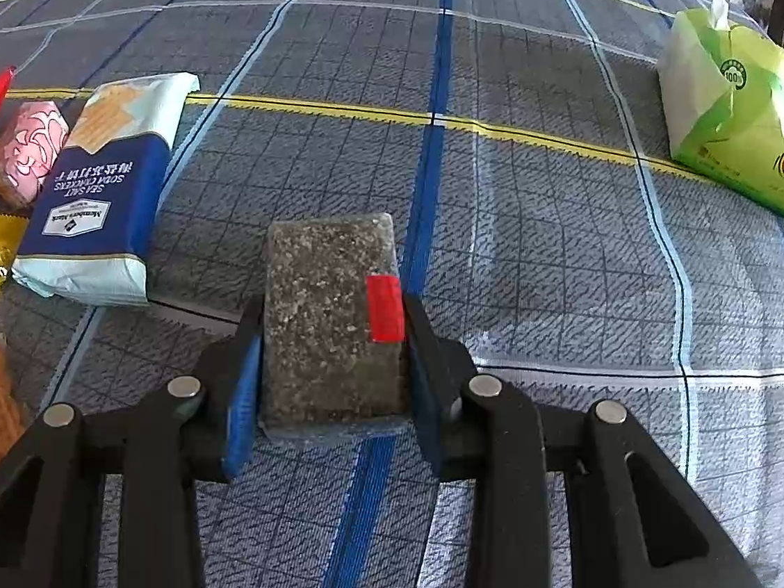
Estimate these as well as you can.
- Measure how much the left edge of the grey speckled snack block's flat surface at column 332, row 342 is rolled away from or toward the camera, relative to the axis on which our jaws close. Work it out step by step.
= Normal (right, down, forward): [0.13, -0.35, -0.93]
Line between the fingertips: [0.99, -0.01, 0.14]
Result: 0°
